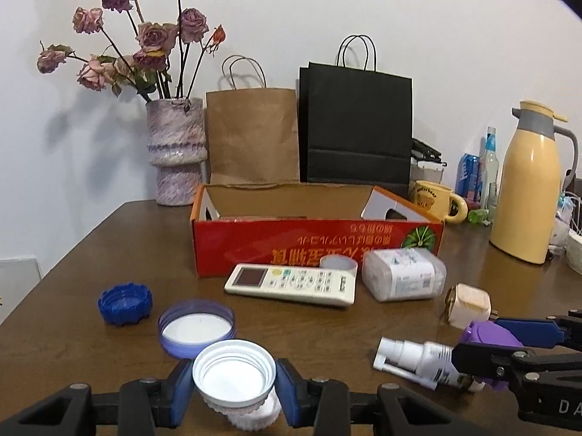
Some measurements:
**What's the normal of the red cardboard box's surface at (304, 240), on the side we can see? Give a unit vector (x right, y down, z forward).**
[0.21, 0.32, -0.92]

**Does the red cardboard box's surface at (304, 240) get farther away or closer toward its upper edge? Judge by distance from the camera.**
closer

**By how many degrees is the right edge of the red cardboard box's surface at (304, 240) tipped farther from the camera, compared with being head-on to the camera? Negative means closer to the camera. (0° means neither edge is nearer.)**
15

